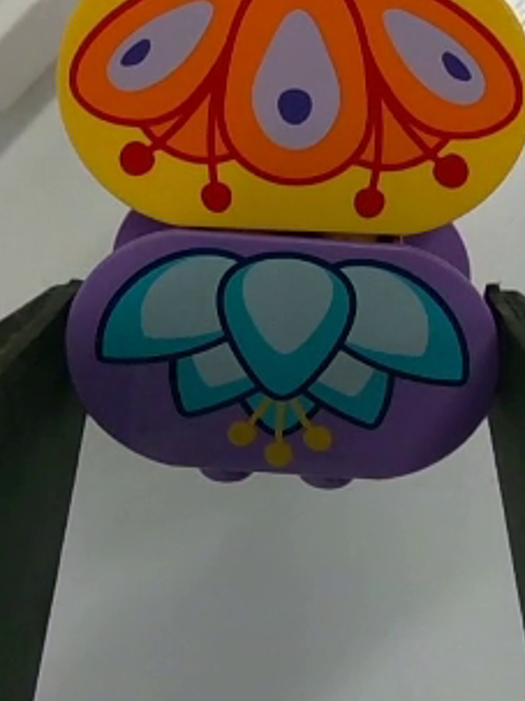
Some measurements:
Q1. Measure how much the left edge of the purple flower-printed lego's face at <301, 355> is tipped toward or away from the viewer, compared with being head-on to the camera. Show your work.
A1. Normal (right, down, forward): (-0.07, 0.44, -0.90)
Result: Away from the viewer by 2°.

